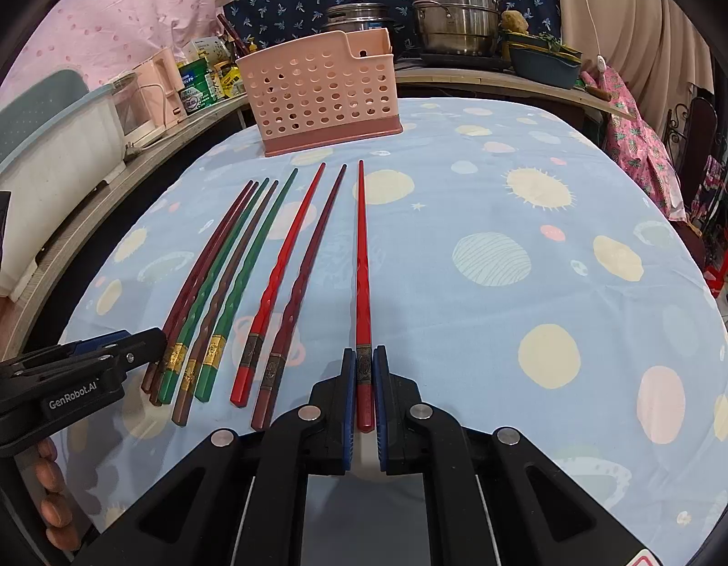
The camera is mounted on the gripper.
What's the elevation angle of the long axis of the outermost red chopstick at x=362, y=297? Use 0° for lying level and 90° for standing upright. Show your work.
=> Ends: lower x=365, y=433; upper x=360, y=160
Axis, upper to lower (right, down, forward): (0.02, 0.74, -0.67)
Up: (-0.16, -0.65, -0.74)
Result: 1 degree
